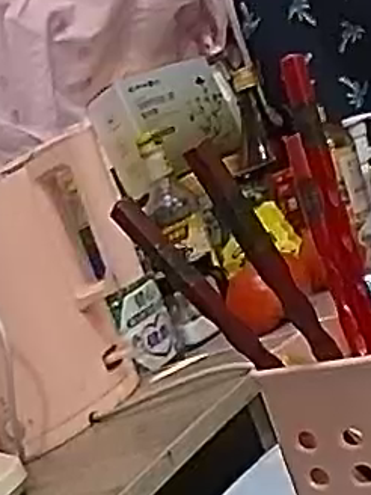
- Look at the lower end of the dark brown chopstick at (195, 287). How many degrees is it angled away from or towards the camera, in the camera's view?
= 7° away.
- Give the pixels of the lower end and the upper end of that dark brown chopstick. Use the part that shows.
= (275, 372) and (117, 204)
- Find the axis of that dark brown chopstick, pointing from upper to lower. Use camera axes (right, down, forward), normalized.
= [0.69, 0.72, 0.08]
